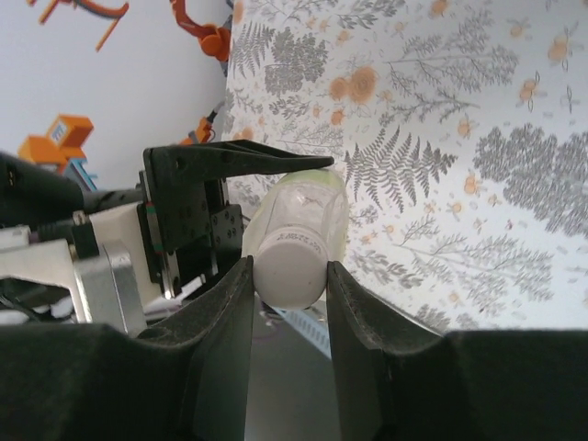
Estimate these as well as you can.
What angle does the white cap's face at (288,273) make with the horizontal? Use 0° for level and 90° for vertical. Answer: 49 deg
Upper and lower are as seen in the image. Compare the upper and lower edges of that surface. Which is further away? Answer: the lower edge
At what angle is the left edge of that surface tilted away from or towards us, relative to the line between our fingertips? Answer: away from us by 2 deg
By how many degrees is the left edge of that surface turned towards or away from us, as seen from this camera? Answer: away from us by 4 deg
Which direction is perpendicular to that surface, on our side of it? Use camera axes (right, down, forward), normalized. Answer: x=-0.05, y=0.20, z=-0.98
